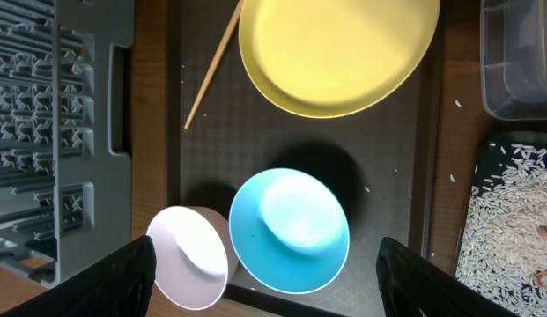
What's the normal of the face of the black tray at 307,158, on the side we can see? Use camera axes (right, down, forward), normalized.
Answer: x=-0.39, y=0.07, z=-0.92
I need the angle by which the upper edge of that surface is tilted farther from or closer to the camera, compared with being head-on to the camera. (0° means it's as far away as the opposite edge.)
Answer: 4° closer to the camera.
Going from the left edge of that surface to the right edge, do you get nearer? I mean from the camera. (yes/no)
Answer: Yes.
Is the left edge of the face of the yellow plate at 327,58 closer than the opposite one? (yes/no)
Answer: No.
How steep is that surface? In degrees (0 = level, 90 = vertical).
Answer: 0°.
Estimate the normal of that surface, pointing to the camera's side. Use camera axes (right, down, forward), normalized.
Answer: x=-0.39, y=0.07, z=-0.92
